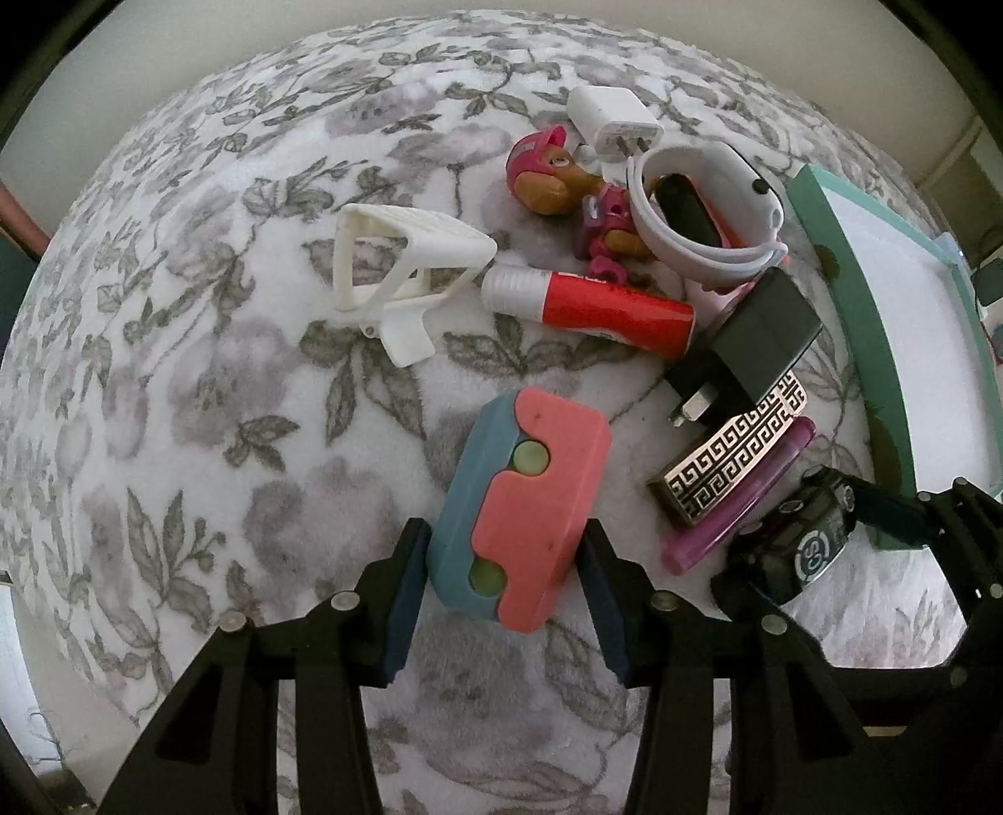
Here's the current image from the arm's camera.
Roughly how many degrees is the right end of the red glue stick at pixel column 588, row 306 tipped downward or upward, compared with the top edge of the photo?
14 degrees down
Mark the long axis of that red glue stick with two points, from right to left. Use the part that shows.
column 692, row 337 and column 481, row 284
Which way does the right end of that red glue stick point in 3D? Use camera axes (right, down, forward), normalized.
x=0.95, y=0.25, z=-0.18
